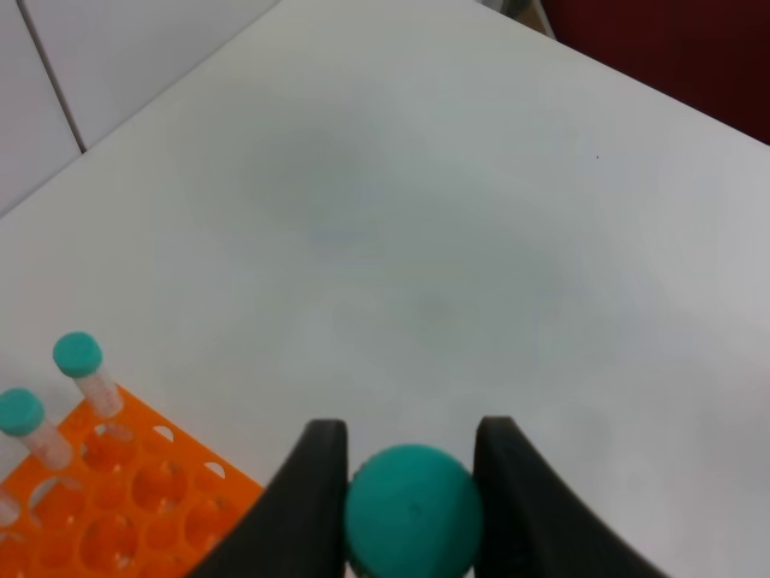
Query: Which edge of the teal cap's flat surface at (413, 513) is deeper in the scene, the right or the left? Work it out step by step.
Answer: Normal (right, down, forward): [0.13, -0.74, -0.66]
Result: Right.
